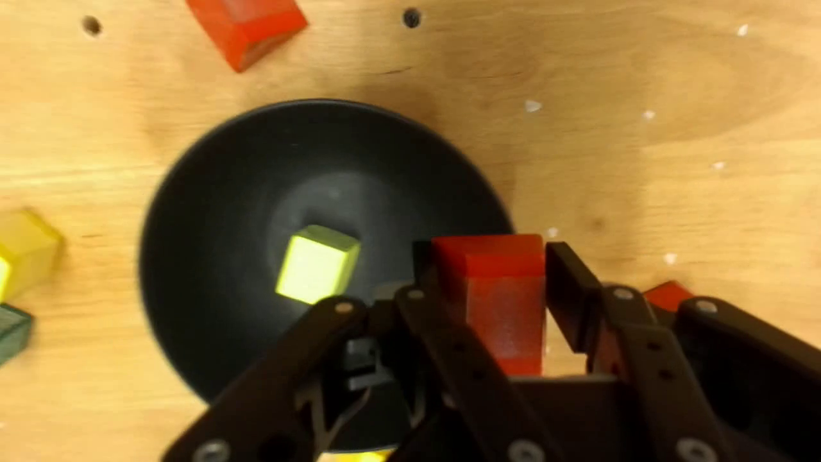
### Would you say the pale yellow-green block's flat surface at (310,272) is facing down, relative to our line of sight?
yes

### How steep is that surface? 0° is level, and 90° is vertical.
1°

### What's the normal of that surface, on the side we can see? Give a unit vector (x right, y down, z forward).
[0.00, 0.28, -0.96]

